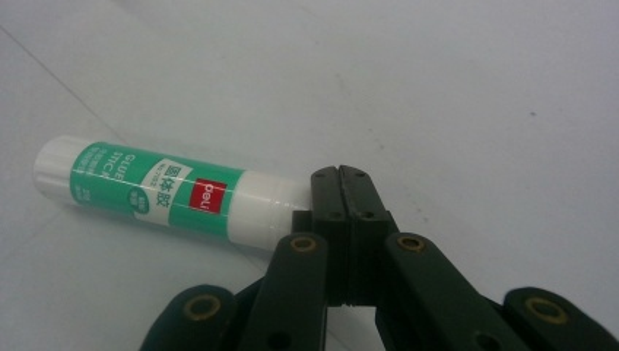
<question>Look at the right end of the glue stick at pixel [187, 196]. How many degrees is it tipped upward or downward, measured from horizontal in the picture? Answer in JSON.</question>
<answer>{"direction": "down", "degrees": 14}</answer>
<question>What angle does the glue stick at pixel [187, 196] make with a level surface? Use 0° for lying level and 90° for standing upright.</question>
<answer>2 degrees</answer>
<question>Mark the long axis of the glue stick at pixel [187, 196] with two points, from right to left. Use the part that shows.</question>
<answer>[304, 225] and [36, 160]</answer>
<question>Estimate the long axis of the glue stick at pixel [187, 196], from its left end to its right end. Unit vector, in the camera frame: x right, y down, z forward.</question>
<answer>x=0.97, y=0.23, z=-0.04</answer>
